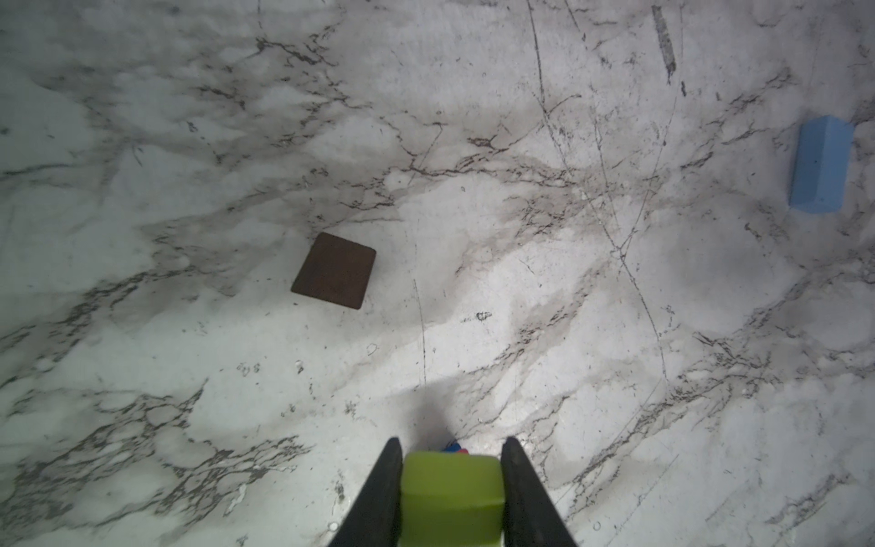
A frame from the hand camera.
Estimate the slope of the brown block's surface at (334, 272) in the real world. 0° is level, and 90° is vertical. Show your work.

Normal (right, down, forward): x=0.35, y=-0.67, z=-0.66
Up: x=0.20, y=0.01, z=-0.98
Result: 45°

